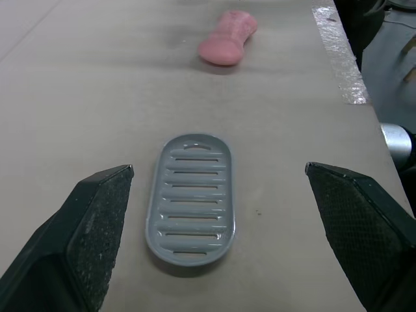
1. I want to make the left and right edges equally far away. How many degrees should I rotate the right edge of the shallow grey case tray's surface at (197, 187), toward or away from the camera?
turn it away from the camera by 3°
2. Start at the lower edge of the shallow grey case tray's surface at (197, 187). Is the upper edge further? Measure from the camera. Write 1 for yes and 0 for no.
1
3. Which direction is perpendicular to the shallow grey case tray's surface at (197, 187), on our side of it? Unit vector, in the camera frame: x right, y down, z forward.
(-0.02, -0.64, -0.77)
